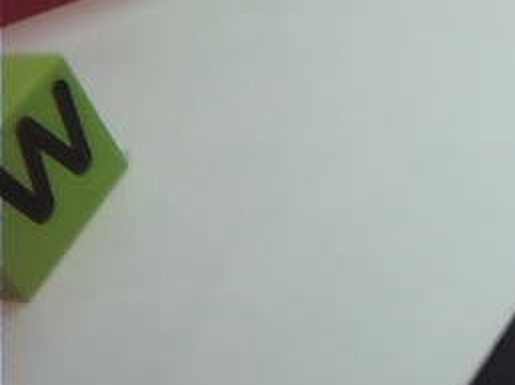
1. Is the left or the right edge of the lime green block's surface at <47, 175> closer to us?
The left edge
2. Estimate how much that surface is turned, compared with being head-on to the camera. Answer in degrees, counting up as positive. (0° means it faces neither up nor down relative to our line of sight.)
-6
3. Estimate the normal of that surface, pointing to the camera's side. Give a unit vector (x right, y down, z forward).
[0.86, 0.07, -0.50]
